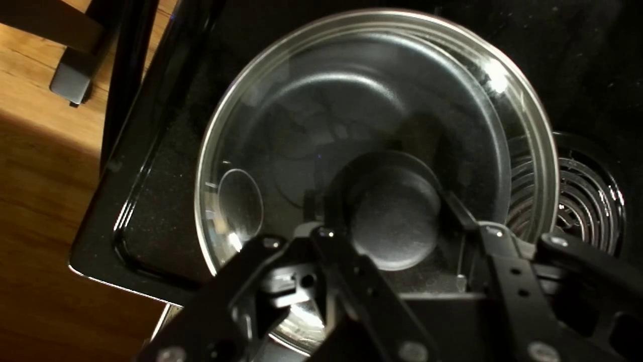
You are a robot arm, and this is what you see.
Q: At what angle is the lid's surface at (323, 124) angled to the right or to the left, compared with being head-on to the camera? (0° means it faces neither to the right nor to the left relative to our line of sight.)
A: 5 degrees right.
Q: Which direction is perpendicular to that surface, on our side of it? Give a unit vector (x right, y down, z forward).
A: [0.07, 0.19, -0.98]
